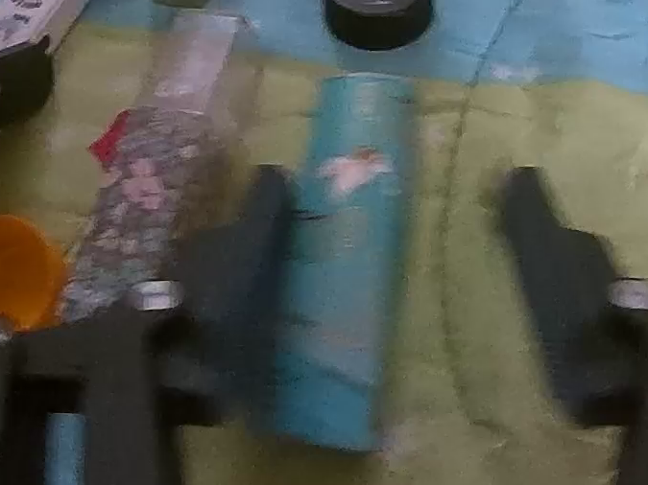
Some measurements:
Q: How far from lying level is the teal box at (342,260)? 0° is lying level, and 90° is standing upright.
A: 1°
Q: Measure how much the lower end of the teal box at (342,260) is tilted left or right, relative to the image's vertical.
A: left by 9°
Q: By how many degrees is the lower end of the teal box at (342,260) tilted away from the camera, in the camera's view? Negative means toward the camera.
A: -18
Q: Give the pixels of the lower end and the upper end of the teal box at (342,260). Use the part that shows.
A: (314,445) and (371,73)
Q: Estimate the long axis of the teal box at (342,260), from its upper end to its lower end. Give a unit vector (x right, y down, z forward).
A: [-0.16, 0.94, -0.30]
